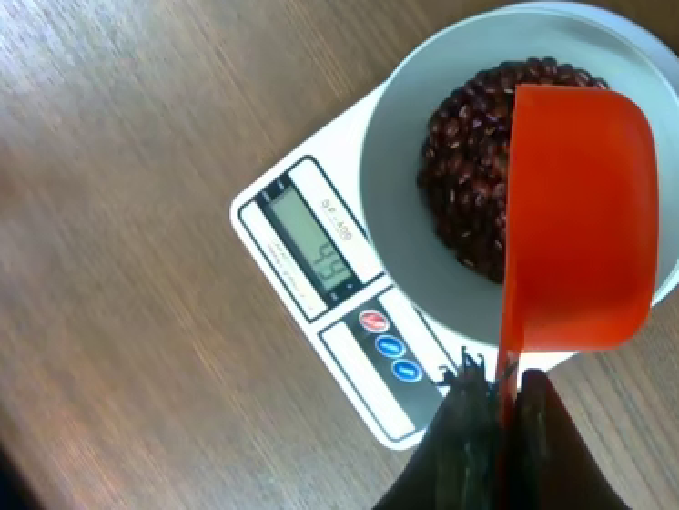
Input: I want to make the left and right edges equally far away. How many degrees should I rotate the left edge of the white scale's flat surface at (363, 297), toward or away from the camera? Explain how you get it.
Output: Normal (right, down, forward): x=-0.49, y=0.27, z=-0.83
Result: Turn it 28° toward the camera.
